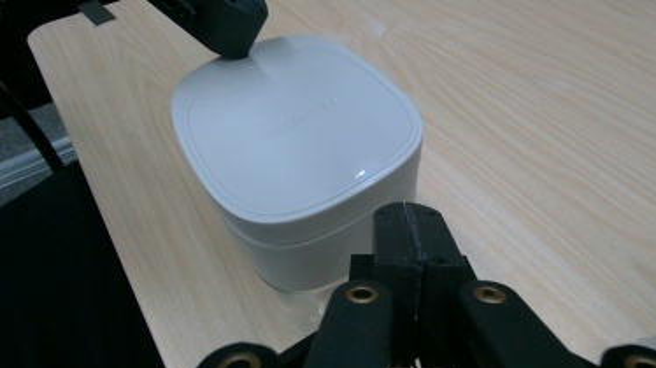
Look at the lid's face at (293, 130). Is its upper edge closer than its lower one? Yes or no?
no

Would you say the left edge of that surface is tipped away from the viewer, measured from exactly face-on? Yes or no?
yes

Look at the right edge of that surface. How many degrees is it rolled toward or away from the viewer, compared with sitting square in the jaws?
2 degrees toward

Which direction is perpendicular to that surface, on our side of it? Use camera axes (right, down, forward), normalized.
[-0.11, -0.60, -0.79]

